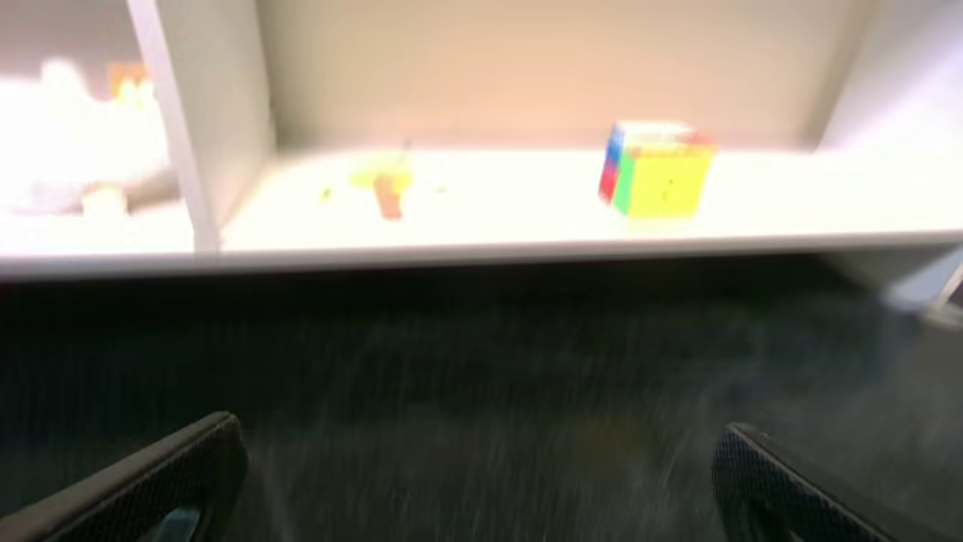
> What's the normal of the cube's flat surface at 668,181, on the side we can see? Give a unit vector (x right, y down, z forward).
x=0.14, y=0.52, z=-0.85
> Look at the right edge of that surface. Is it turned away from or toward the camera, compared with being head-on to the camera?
Away from the camera
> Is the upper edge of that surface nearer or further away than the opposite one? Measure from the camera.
Nearer
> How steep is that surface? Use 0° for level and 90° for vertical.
89 deg
